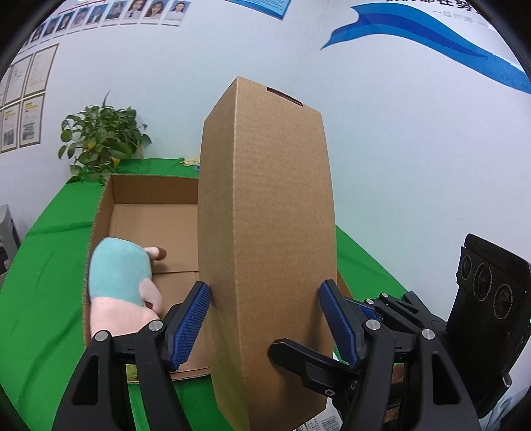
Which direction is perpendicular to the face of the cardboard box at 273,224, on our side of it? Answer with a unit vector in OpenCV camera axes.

x=0.47, y=-0.15, z=-0.87

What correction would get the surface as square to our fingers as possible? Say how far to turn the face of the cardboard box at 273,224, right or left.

Turn it left by 29 deg.

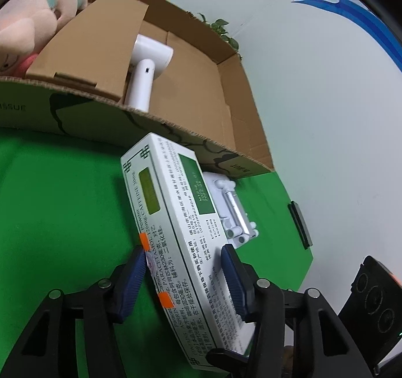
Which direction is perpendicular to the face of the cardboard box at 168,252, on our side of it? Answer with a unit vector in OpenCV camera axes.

x=-0.42, y=-0.08, z=-0.91

